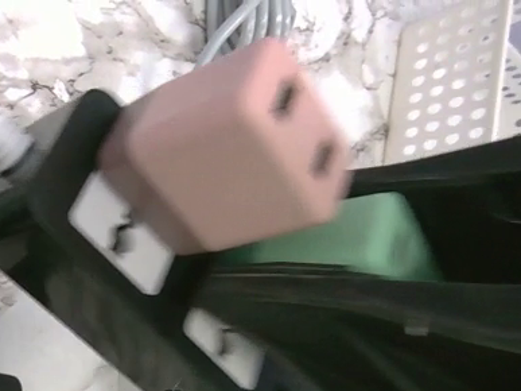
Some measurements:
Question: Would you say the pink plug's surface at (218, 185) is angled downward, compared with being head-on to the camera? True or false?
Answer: true

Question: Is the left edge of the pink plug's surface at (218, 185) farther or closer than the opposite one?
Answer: farther

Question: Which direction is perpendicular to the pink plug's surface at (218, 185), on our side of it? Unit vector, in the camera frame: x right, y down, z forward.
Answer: x=-0.24, y=0.68, z=-0.69

